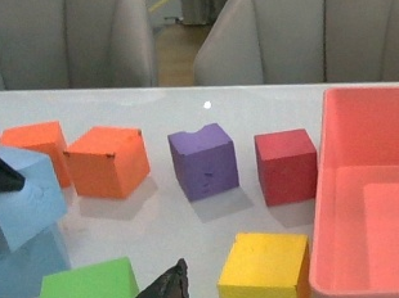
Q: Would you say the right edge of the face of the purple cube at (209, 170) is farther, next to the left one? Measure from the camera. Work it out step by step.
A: Normal (right, down, forward): (0.28, 0.45, -0.85)
Result: yes
